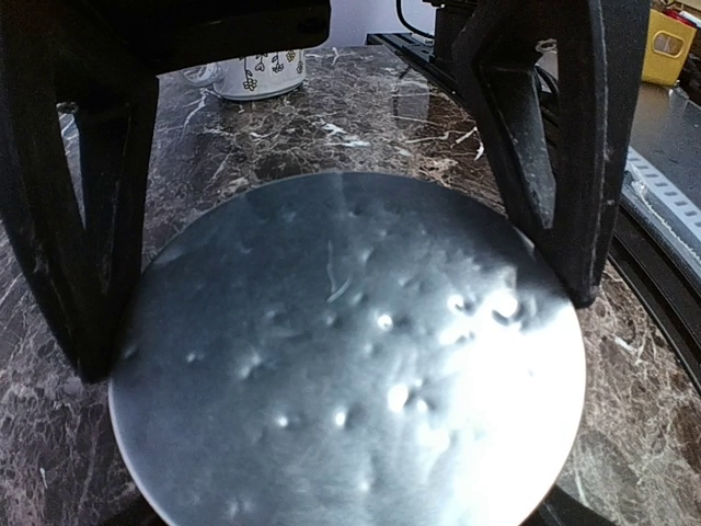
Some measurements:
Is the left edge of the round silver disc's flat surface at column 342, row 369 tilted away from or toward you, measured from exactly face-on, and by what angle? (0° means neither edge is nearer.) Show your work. Normal (right, down, forward): (-0.02, -0.67, -0.74)
Result: 2 degrees away
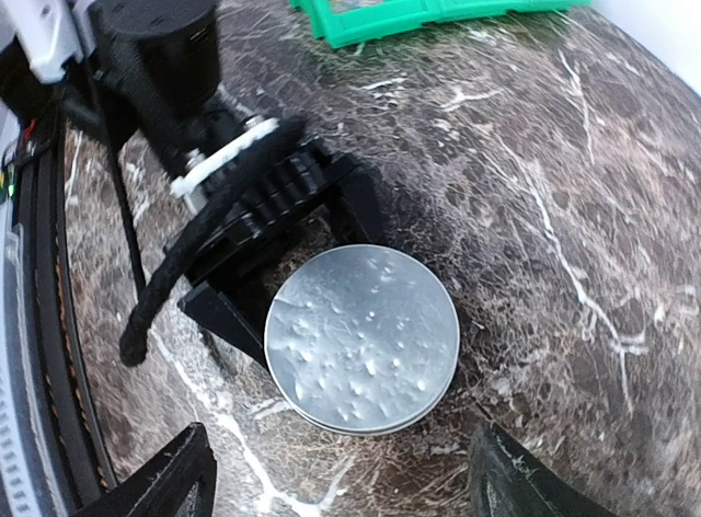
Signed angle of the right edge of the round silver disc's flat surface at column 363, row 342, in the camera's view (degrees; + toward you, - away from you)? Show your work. Normal (right, down, forward): (-0.09, -0.47, -0.88)
Result: 3
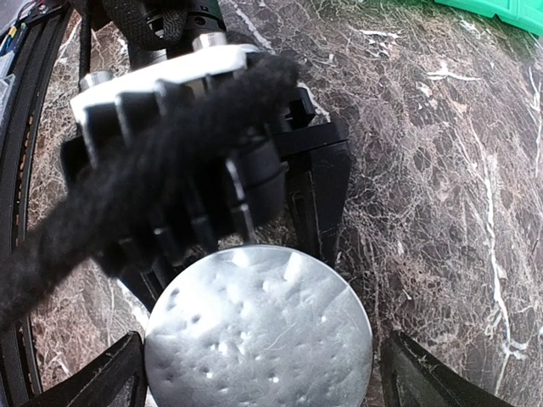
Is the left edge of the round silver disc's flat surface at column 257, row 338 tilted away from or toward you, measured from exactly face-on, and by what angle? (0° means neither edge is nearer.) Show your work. Normal (right, down, forward): (0.05, -0.24, -0.97)
Result: 0 degrees
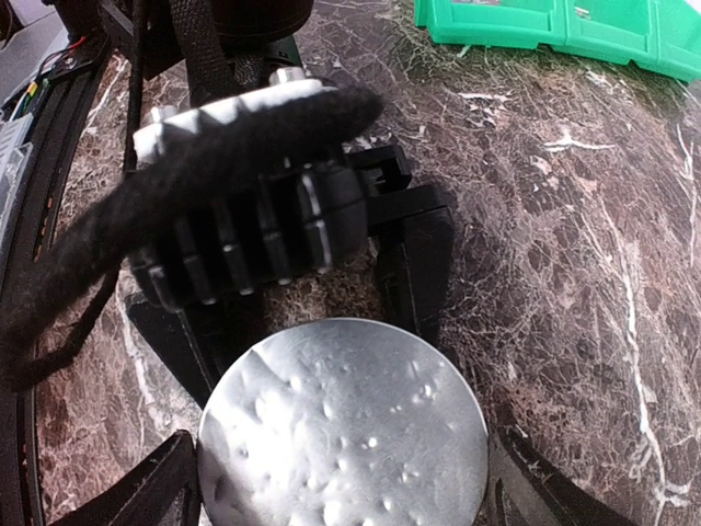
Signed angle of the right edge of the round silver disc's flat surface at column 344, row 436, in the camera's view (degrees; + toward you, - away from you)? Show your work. Normal (right, down, forward): (0.03, -0.45, -0.89)
Result: -1
